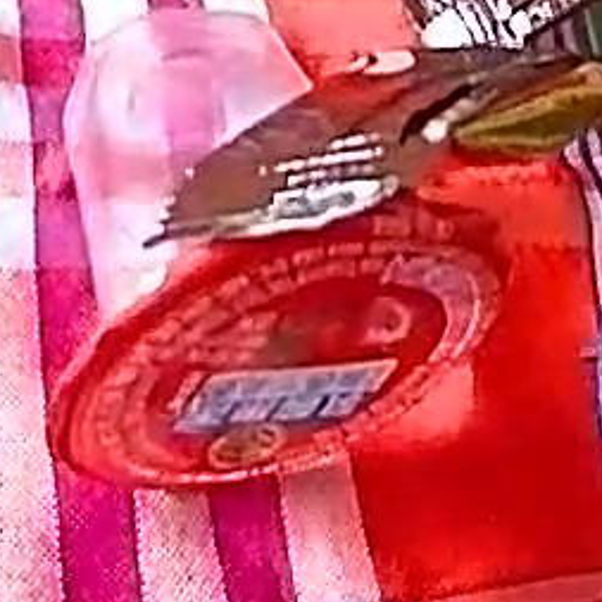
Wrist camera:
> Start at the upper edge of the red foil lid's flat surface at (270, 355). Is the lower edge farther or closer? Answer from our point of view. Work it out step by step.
Normal (right, down, forward): x=0.36, y=0.79, z=-0.50
Result: farther
